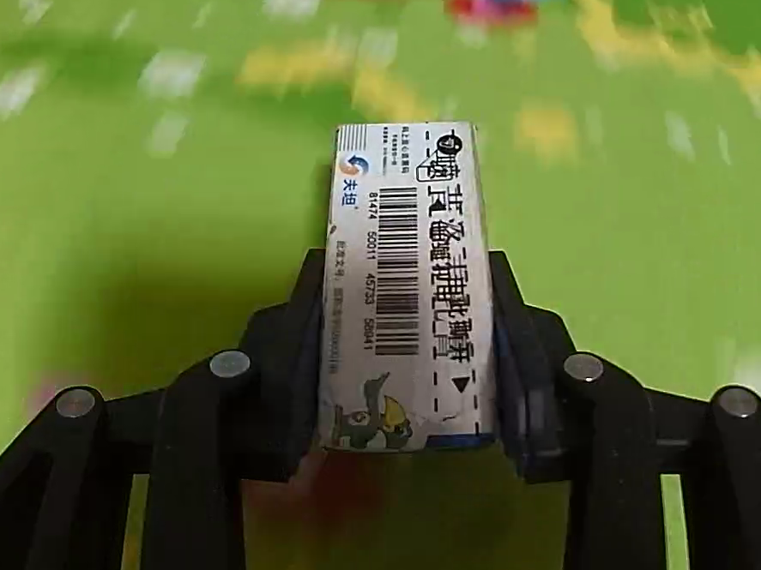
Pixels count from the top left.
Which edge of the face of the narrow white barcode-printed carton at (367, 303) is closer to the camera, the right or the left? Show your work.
Normal (right, down, forward): [-0.14, -0.40, -0.90]
Result: The right edge
